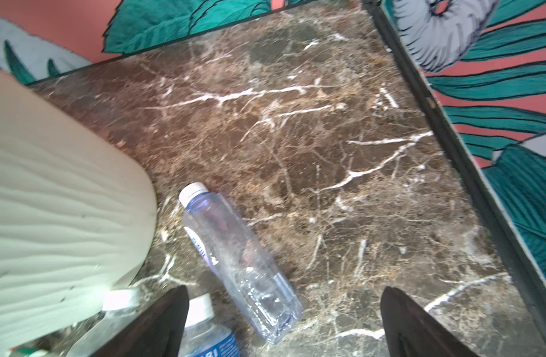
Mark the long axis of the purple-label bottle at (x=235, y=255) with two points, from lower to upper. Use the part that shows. (x=289, y=332) and (x=186, y=185)
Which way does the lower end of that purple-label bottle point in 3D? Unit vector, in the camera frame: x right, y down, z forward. [0.64, 0.71, -0.30]
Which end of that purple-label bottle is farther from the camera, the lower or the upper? upper
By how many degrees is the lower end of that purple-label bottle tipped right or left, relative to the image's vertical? 35° right
